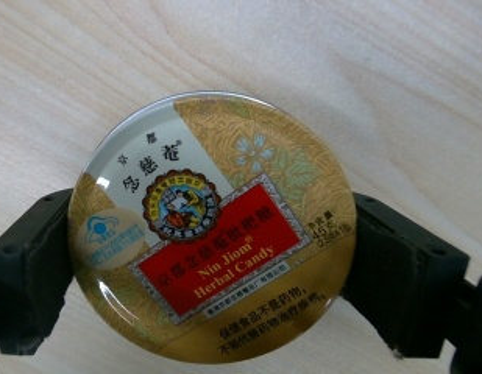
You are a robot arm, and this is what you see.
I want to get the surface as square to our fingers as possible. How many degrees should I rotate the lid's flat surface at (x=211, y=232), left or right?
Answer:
Turn it right by 2 deg
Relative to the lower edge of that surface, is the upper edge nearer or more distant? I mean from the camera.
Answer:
Nearer
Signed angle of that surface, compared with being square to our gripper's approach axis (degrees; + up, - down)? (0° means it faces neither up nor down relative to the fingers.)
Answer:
7
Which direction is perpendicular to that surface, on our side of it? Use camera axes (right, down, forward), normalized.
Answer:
[0.17, 0.19, -0.97]
